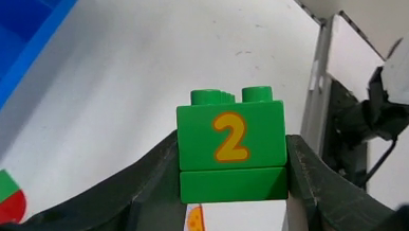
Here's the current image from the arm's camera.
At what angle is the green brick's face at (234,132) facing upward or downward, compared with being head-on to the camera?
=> Down by 3 degrees
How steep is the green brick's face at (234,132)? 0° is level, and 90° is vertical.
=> 54 degrees
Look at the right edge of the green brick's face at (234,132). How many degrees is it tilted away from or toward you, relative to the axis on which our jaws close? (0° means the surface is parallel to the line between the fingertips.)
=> Toward by 3 degrees
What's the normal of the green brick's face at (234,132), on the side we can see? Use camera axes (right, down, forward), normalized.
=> (-0.18, 0.02, -0.98)
